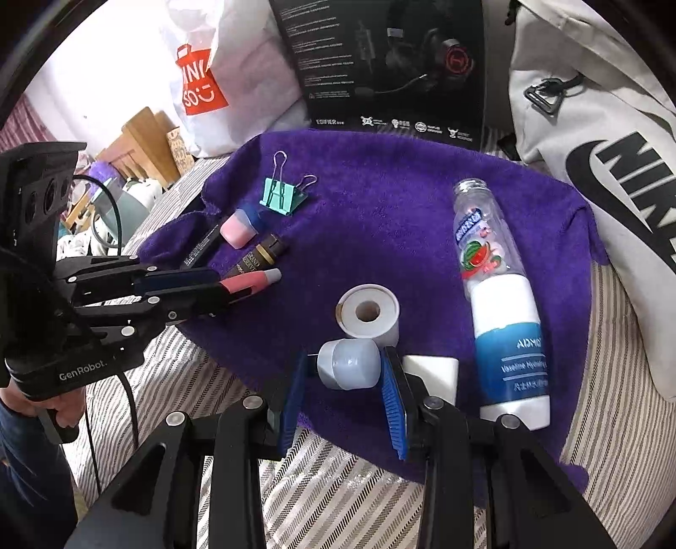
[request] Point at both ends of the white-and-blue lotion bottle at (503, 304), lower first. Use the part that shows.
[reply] (517, 433) and (464, 179)
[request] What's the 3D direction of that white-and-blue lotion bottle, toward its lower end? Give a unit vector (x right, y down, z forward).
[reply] [-0.08, 0.84, -0.53]
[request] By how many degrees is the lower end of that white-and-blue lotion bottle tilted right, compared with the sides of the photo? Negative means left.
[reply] 12
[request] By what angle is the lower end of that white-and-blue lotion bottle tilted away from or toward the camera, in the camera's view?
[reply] 29° toward
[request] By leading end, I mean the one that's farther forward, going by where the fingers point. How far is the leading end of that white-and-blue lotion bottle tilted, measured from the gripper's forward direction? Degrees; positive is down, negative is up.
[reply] -46
